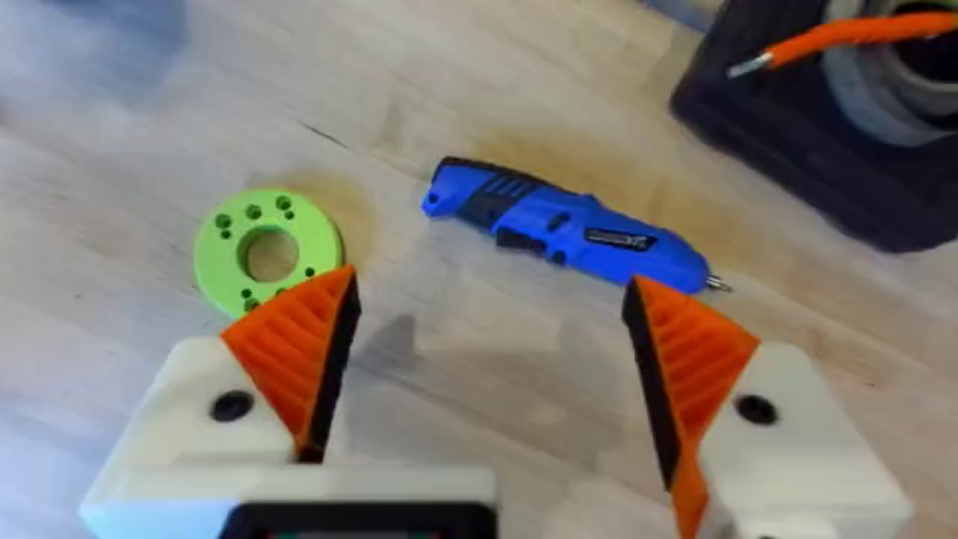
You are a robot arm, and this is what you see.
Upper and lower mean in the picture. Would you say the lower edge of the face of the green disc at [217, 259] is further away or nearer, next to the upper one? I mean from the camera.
Nearer.
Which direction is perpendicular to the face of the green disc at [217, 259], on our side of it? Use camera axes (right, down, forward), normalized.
[0.16, -0.15, -0.98]
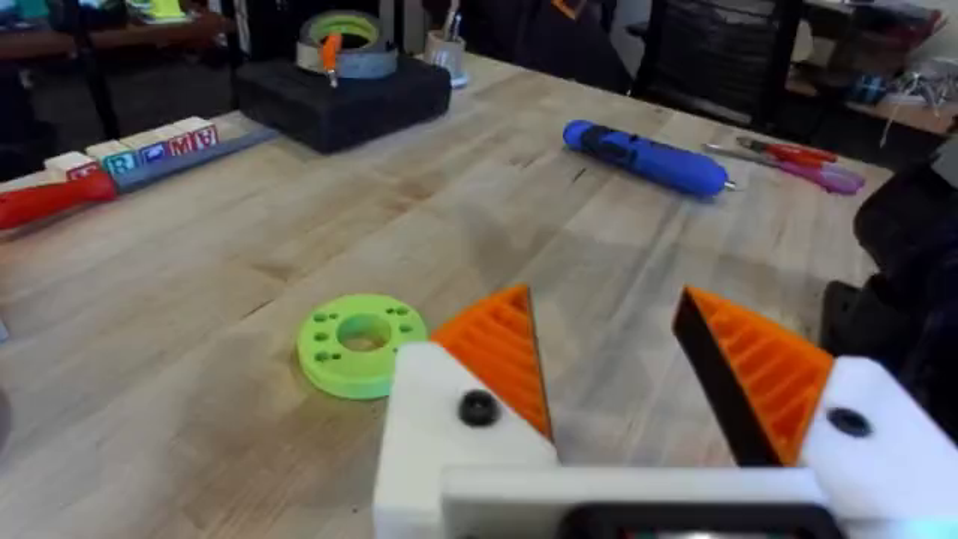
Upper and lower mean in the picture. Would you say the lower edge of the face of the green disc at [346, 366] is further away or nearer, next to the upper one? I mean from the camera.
Nearer.
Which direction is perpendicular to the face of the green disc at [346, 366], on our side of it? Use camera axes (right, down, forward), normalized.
[0.10, -0.80, -0.59]
